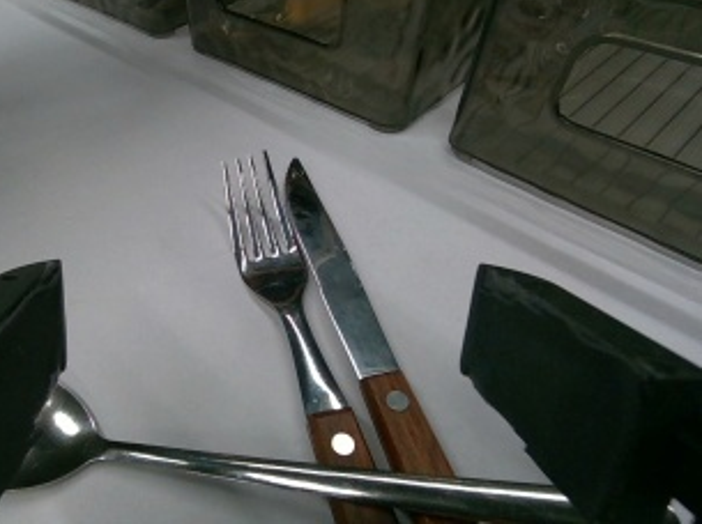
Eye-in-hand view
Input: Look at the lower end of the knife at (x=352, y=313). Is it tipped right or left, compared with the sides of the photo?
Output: Right
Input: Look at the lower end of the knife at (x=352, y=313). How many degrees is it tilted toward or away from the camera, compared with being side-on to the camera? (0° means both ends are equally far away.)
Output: 38 degrees toward
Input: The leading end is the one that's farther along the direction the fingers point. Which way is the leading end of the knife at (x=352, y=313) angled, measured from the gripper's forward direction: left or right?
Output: Left
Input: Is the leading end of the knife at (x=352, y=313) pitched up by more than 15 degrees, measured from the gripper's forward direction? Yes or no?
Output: Yes
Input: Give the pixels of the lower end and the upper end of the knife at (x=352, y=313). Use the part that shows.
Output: (x=428, y=483) and (x=285, y=164)
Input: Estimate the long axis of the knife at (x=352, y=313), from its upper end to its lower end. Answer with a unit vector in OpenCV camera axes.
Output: x=0.33, y=0.70, z=-0.63
